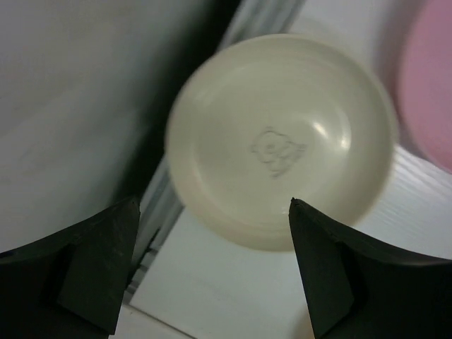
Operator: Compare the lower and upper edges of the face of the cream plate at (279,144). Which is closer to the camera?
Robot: upper
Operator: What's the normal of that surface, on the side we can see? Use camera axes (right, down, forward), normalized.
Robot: [-0.11, 0.32, -0.94]
